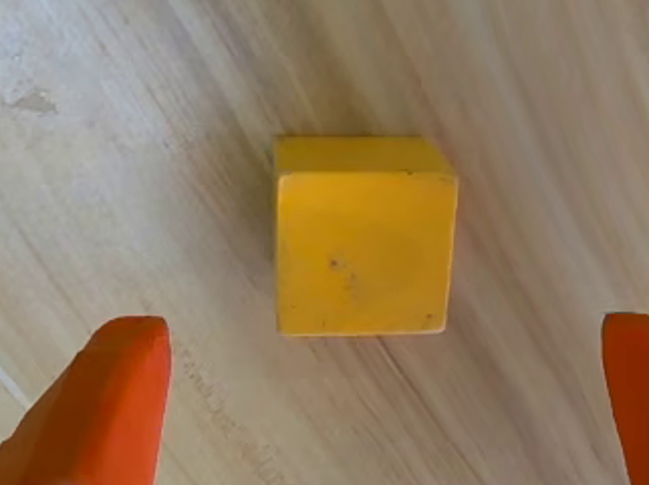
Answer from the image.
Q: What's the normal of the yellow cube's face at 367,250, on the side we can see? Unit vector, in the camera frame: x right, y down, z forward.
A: x=0.09, y=0.32, z=-0.94
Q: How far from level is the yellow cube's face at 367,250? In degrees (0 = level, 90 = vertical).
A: 1°
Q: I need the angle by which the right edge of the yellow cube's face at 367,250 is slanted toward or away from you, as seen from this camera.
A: Away from me by 9°
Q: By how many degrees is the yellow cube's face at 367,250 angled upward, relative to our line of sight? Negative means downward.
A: -20
